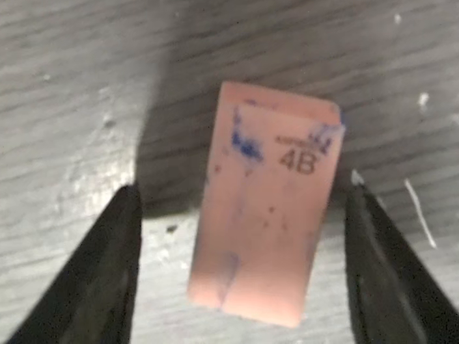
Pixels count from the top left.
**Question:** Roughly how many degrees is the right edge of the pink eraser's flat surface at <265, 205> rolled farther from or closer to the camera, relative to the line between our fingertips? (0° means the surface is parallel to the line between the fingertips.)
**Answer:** closer by 4 degrees

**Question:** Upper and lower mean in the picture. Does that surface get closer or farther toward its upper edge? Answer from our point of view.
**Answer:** closer

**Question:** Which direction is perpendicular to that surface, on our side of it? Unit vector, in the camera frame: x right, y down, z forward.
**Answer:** x=-0.12, y=0.43, z=-0.90

